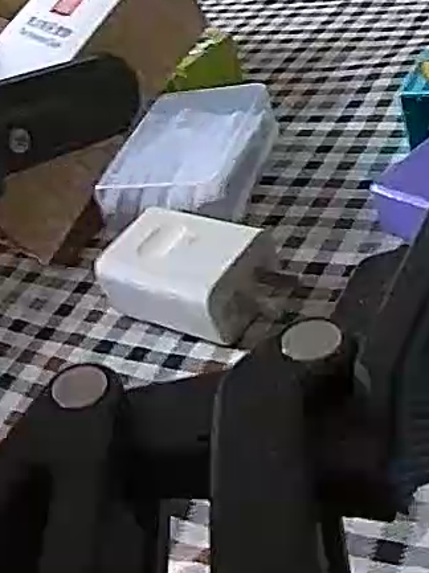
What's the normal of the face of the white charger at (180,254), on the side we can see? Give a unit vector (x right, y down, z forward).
[-0.32, -0.71, -0.62]
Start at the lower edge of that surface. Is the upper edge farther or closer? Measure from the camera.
Farther.
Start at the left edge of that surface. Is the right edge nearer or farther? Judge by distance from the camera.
Nearer.
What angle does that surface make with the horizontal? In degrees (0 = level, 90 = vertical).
4°.
